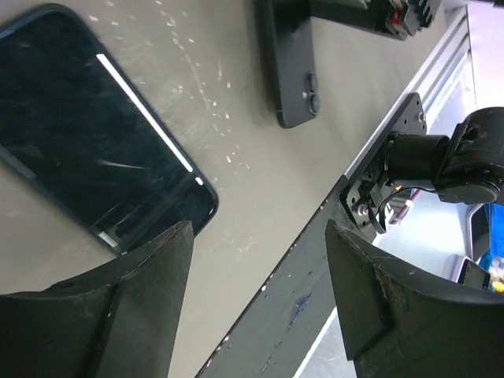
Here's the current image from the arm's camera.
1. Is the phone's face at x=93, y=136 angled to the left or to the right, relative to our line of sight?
right
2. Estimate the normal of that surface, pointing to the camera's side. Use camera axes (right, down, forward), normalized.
(0.62, 0.16, -0.77)
